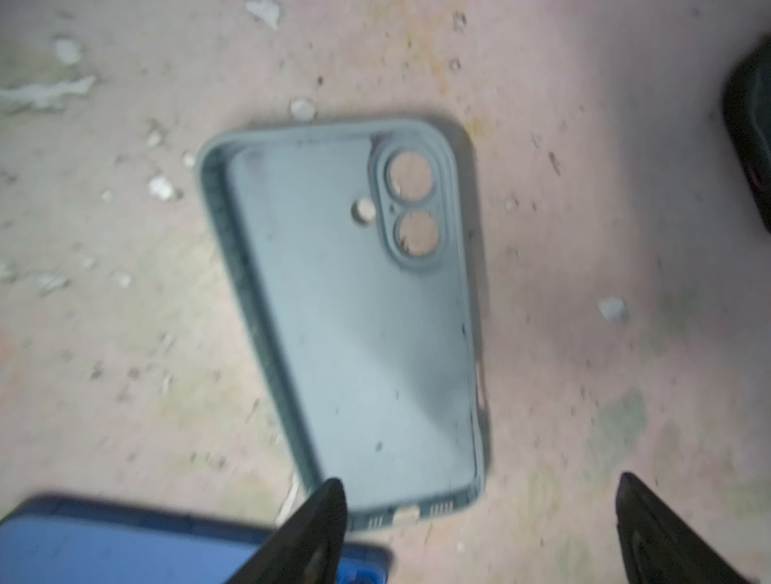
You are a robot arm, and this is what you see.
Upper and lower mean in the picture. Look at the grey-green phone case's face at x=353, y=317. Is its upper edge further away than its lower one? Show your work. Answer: Normal (right, down, forward): [-0.08, 0.31, -0.95]
Result: No
